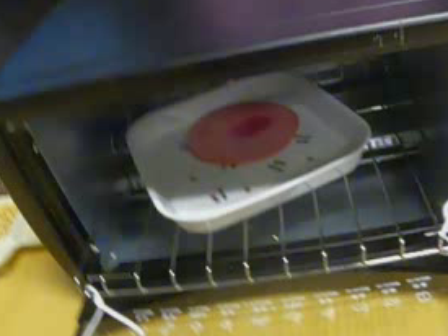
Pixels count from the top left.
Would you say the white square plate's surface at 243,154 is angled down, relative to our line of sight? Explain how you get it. Normal (right, down, forward): (-0.24, -0.72, -0.65)
Result: No.
